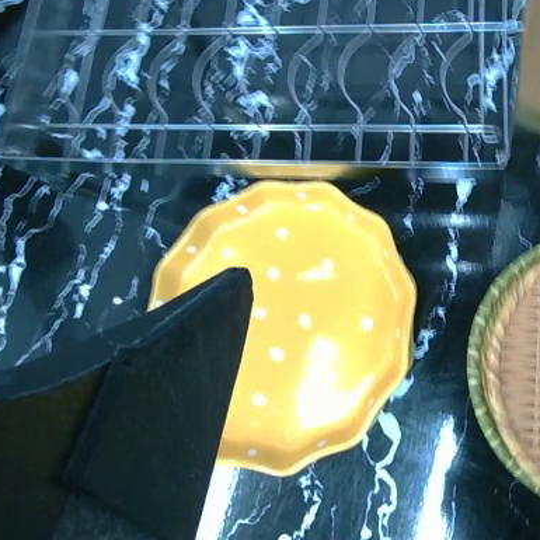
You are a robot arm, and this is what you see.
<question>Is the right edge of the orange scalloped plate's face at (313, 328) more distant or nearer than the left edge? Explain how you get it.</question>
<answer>Normal (right, down, forward): x=-0.43, y=-0.18, z=-0.89
Result: Nearer</answer>
